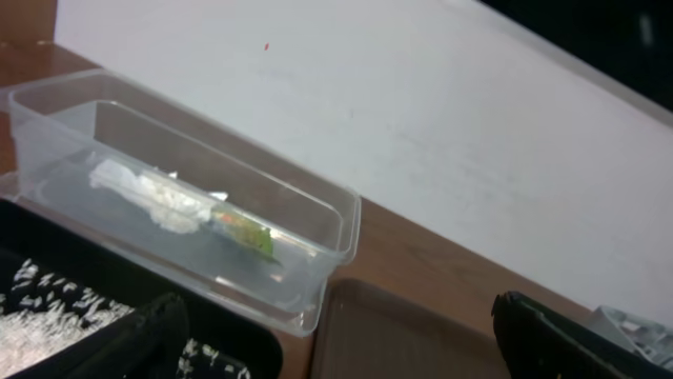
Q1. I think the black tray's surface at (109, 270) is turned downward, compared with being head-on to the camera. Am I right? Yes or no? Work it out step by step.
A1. Normal (right, down, forward): x=-0.05, y=0.21, z=-0.98
Result: Yes

